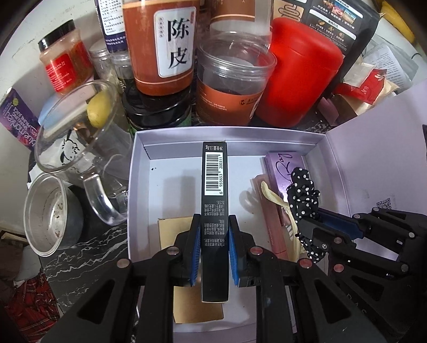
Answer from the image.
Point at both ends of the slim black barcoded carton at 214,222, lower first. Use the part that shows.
212,302 and 216,141

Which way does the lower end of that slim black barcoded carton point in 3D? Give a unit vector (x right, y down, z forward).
[-0.02, 0.96, -0.27]

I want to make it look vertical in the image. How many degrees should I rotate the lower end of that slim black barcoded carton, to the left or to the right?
Turn it right by 1°

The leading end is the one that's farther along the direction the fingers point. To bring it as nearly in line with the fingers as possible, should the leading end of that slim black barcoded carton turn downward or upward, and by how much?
Turn it down by 61°

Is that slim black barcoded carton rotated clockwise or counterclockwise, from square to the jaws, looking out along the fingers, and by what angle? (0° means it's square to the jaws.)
CW by 1°

